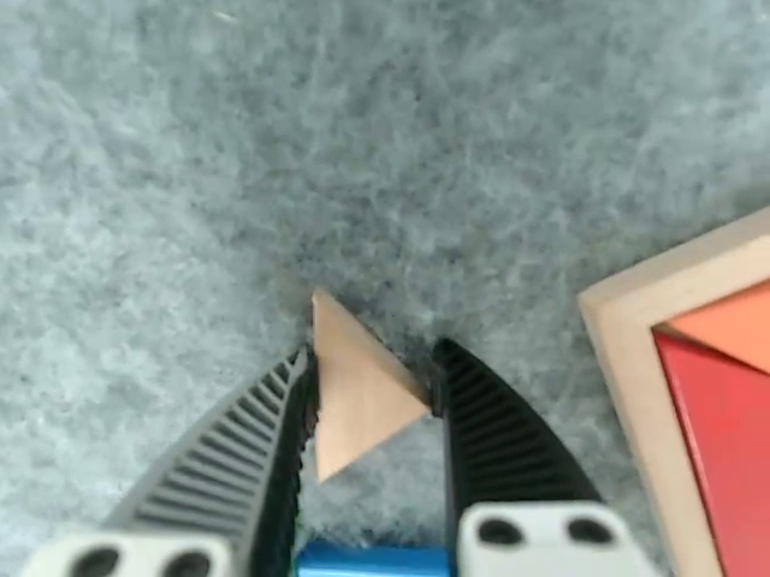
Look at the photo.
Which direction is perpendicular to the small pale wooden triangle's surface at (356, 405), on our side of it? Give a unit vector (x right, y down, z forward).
x=-0.11, y=0.35, z=-0.93
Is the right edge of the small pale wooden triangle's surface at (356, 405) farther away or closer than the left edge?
Closer.
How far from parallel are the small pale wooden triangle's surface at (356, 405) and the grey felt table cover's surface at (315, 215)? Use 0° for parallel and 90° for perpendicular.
9°.
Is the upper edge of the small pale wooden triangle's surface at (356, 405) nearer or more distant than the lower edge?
Nearer.
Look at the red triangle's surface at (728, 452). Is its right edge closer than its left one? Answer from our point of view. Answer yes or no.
No.
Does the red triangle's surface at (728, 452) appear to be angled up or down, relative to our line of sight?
Down.
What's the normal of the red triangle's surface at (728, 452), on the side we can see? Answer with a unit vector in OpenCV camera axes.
x=0.07, y=0.42, z=-0.90
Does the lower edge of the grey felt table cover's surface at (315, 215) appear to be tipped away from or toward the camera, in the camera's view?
Away from the camera.
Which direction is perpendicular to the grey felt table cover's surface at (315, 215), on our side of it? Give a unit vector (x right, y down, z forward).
x=0.01, y=0.43, z=-0.90
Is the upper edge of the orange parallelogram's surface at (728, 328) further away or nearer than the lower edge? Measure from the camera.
Nearer.
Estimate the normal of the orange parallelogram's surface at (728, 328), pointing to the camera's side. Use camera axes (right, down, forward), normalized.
x=0.04, y=0.43, z=-0.90
